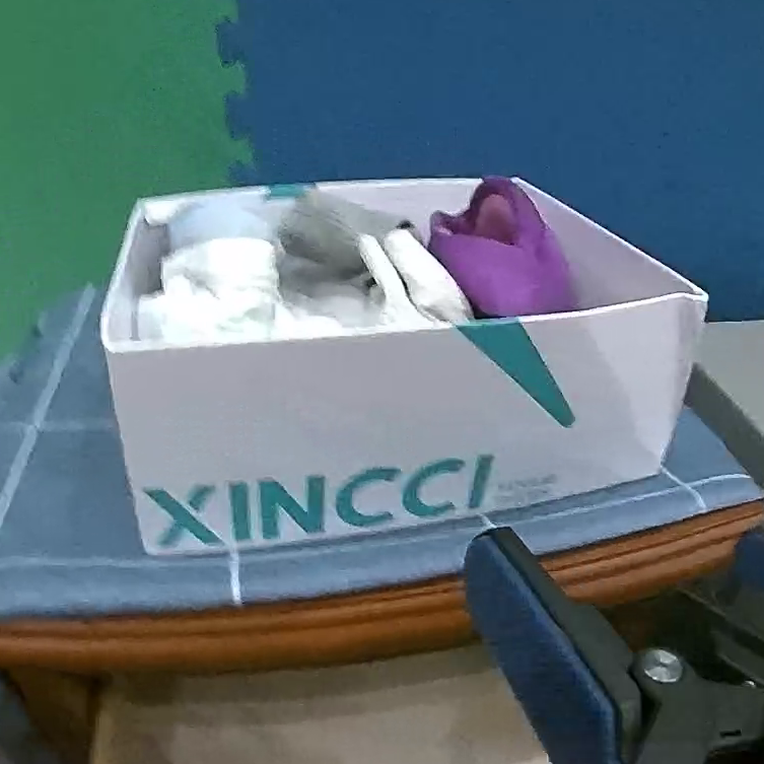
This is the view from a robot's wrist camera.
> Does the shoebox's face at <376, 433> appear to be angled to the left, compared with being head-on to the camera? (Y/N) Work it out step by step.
Normal (right, down, forward): [0.24, 0.54, -0.81]
Result: N
